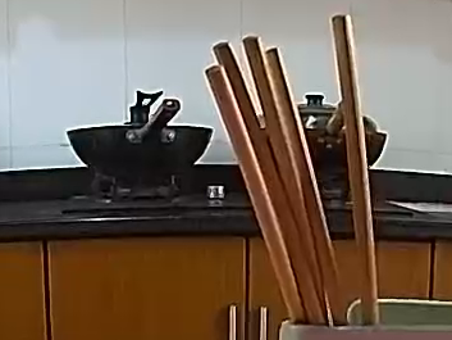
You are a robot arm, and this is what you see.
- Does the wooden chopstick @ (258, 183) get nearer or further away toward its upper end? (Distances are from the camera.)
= Nearer.
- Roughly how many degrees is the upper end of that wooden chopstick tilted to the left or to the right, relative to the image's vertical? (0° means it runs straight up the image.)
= 17° to the left.
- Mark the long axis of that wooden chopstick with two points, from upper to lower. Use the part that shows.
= (215, 47) and (298, 322)
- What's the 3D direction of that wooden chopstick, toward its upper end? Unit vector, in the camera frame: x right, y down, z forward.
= (-0.29, -0.95, -0.15)
